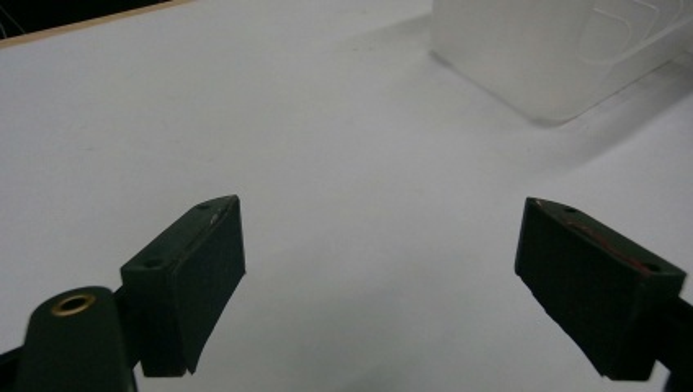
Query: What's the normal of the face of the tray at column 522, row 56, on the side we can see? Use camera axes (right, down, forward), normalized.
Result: (-0.82, 0.52, -0.25)
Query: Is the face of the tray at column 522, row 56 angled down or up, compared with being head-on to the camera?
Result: Down.
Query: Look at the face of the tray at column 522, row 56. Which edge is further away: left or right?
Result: Left.
